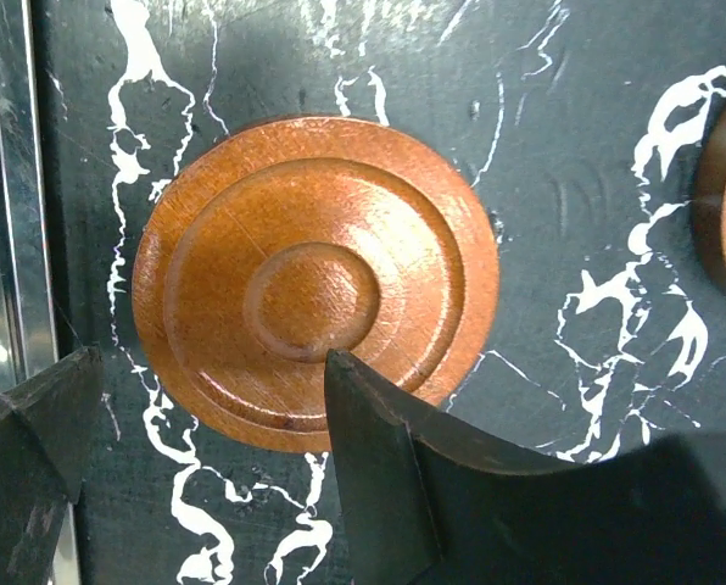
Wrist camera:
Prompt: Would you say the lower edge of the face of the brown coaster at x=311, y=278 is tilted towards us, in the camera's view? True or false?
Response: false

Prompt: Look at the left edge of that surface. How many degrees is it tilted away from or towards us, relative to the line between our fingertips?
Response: 4° away

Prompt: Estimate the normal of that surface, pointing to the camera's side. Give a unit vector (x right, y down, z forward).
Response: x=0.17, y=0.36, z=-0.92

